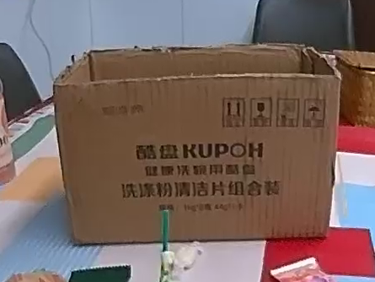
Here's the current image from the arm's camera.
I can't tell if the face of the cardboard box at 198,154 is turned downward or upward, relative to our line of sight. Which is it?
down

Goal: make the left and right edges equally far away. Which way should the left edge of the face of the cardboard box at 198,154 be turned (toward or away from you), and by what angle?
turn it toward me by 2°

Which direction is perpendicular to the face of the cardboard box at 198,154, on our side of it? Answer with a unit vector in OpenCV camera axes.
x=-0.05, y=0.36, z=-0.93

